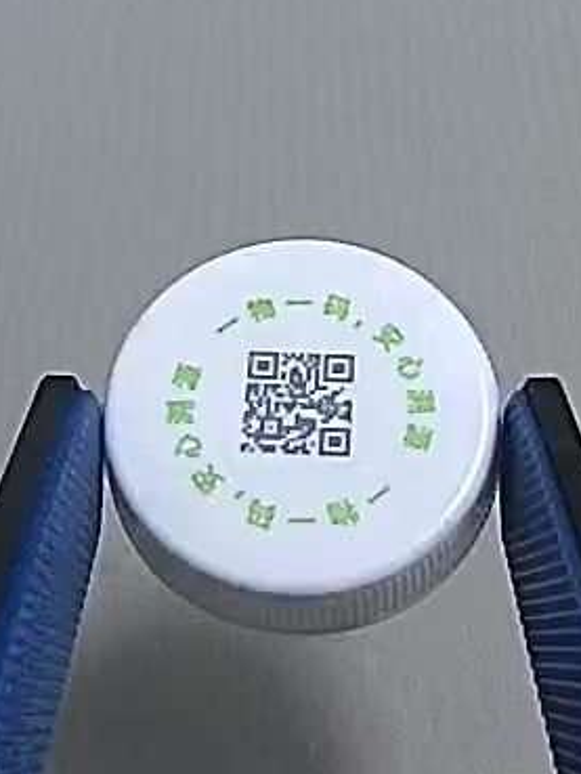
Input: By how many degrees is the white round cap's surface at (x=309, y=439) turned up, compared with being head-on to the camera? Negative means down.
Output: 26
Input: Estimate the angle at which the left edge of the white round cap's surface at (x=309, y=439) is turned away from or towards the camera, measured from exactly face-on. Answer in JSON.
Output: {"direction": "none", "degrees": 0}
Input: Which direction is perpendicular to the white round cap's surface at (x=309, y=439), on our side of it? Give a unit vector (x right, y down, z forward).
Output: x=-0.01, y=-0.48, z=-0.88
